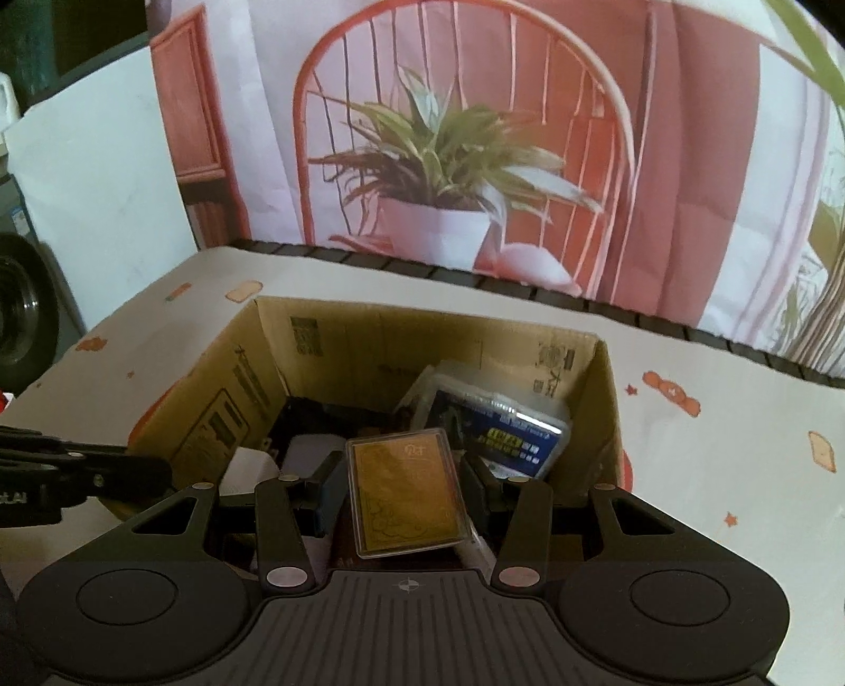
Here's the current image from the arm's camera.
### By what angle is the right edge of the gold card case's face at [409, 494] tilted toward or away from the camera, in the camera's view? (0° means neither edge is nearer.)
4° toward the camera.

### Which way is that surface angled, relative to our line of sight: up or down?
Up.

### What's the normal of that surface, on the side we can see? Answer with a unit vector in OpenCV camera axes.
[-0.04, -0.69, -0.72]

